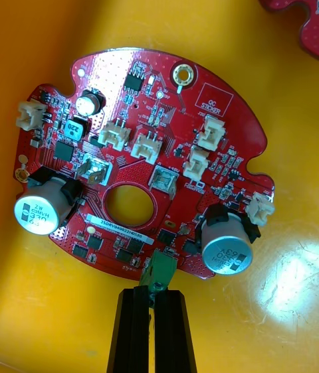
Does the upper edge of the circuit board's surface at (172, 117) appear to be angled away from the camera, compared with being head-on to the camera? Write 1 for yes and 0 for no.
0
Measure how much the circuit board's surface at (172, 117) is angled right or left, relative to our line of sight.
2° left
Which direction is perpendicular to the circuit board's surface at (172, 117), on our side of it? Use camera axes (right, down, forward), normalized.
(-0.08, 0.40, -0.91)
